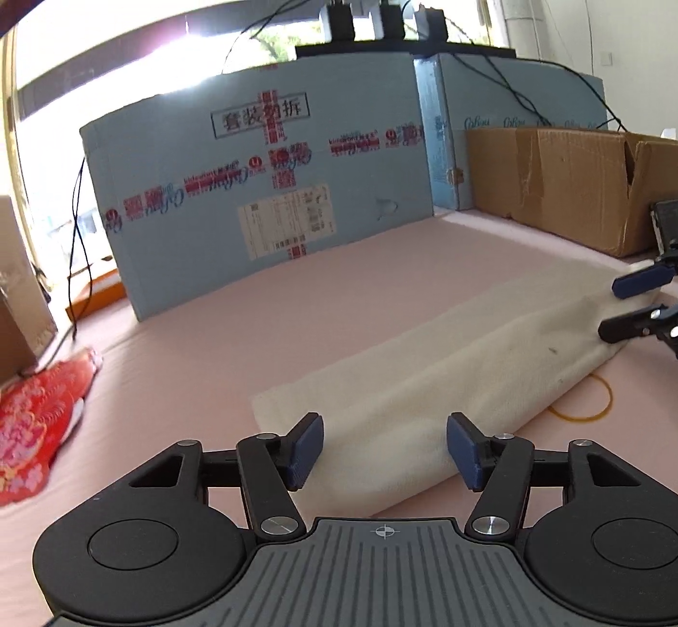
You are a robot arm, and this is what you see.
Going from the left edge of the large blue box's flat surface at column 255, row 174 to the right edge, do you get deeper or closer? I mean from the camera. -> deeper
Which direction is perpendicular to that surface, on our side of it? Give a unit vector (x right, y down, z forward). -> [0.37, 0.33, -0.87]
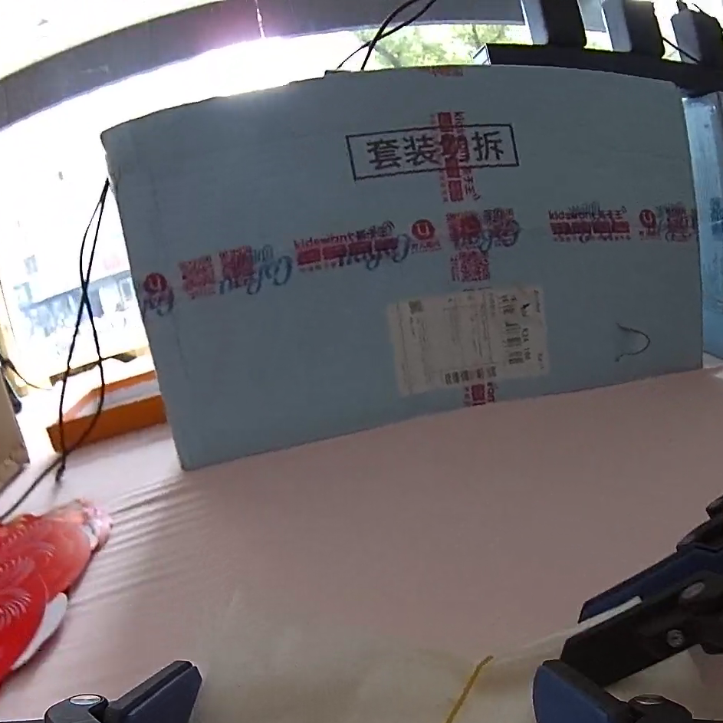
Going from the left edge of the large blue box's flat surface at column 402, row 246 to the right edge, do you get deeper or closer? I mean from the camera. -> deeper
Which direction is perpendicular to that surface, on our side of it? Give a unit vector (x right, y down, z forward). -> [0.14, 0.17, -0.98]
